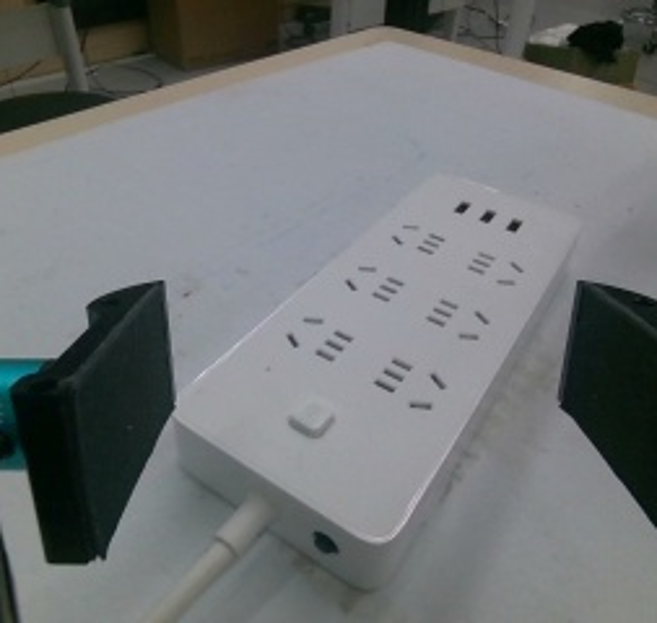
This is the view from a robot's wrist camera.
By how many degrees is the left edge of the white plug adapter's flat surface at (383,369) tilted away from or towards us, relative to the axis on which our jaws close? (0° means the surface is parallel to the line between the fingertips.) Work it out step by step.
Normal (right, down, forward): (0.06, -0.75, -0.66)
Line between the fingertips: (1.00, 0.00, 0.02)
Result: Towards us by 2°.
